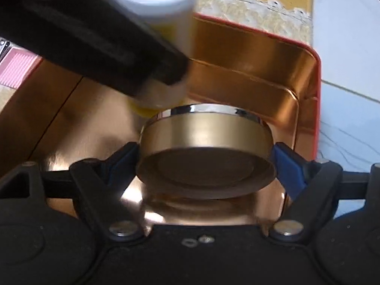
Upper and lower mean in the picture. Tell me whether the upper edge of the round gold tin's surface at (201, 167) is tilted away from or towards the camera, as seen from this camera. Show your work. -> Normal (right, down, forward): x=-0.04, y=0.82, z=-0.57
Result: towards
